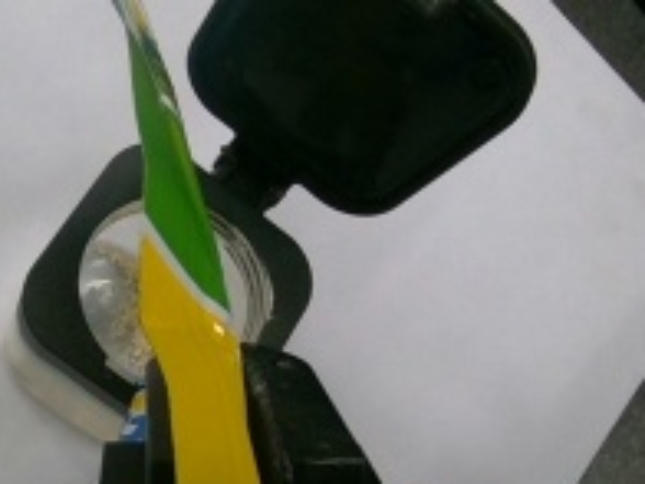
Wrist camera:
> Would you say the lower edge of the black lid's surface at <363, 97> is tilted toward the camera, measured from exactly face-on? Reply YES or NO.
NO
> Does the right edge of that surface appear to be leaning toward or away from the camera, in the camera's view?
toward
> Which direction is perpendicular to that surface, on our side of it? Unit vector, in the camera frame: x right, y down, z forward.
(-0.37, 0.63, -0.68)
